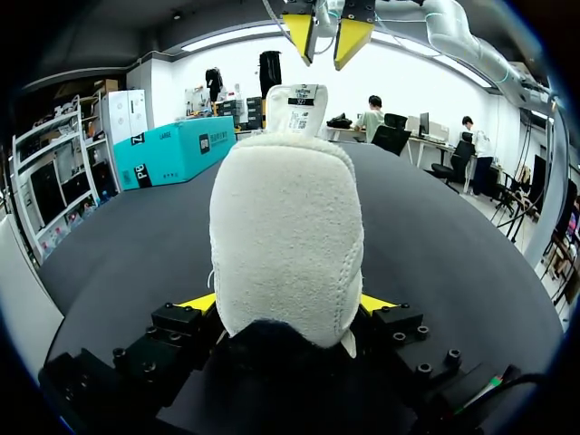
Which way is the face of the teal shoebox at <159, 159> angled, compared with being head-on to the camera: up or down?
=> down
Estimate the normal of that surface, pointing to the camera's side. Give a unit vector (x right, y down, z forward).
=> [-0.04, 0.52, -0.86]
